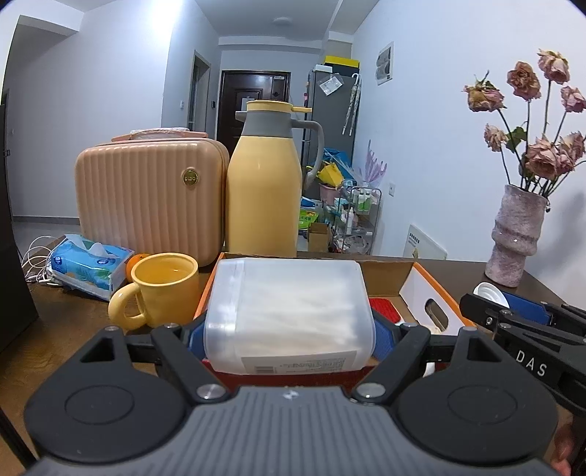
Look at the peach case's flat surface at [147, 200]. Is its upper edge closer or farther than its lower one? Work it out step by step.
Normal (right, down, forward): (0.09, 0.36, -0.93)
Result: closer
